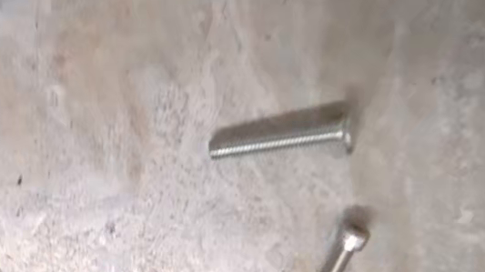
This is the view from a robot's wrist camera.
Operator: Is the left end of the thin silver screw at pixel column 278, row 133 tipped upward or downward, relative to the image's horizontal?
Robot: down
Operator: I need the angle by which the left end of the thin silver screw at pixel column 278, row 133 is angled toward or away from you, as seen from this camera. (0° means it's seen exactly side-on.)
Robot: toward by 4°
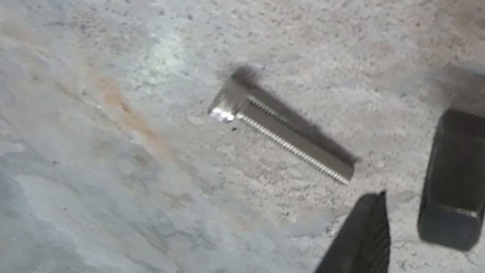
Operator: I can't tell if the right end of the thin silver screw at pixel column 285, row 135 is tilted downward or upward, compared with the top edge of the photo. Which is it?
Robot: down
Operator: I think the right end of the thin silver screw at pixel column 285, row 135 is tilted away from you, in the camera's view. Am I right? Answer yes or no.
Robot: yes
